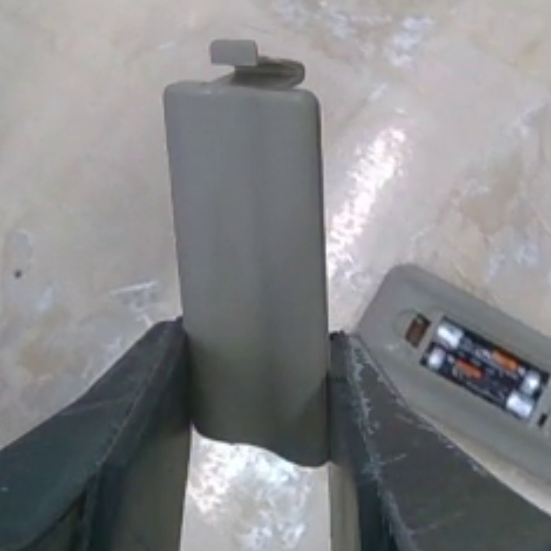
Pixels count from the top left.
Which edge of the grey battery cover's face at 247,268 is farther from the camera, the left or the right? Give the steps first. Normal (right, down, forward): x=-0.44, y=0.35, z=-0.83
Result: Left.
